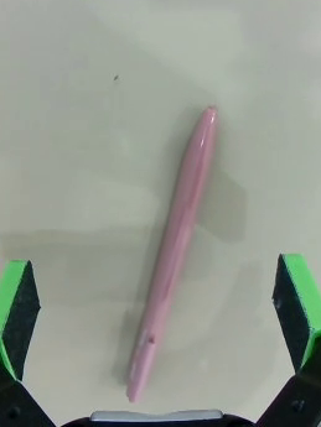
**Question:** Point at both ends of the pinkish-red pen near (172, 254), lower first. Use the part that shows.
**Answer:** (128, 400) and (211, 106)

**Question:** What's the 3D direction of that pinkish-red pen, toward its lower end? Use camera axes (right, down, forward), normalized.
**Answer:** [-0.22, 0.87, 0.44]

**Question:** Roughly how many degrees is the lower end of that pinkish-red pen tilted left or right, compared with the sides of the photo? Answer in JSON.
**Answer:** {"direction": "left", "degrees": 16}

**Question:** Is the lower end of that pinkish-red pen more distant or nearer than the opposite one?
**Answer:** More distant.

